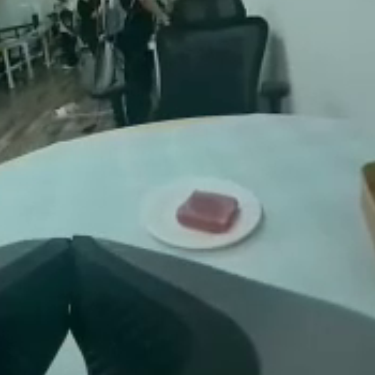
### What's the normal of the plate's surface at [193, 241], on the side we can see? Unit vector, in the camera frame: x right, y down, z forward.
x=-0.07, y=-0.83, z=-0.55

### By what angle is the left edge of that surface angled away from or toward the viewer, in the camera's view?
3° away from the viewer.

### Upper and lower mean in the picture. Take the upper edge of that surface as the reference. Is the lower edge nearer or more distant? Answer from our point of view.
Nearer.

